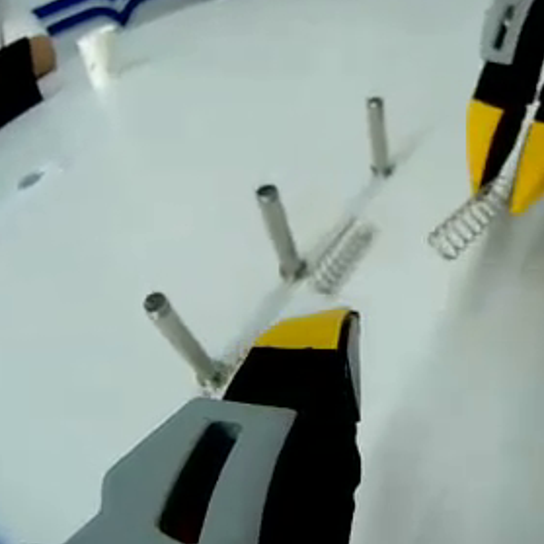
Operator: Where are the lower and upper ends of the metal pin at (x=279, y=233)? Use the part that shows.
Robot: (x=297, y=279) and (x=264, y=186)
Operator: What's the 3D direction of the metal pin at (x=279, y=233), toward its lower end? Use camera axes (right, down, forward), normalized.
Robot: [0.27, 0.66, 0.70]
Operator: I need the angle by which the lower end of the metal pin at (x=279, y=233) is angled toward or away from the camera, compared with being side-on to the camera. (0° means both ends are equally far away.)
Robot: 41 degrees away.
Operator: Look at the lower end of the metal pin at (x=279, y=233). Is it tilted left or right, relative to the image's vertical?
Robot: Right.
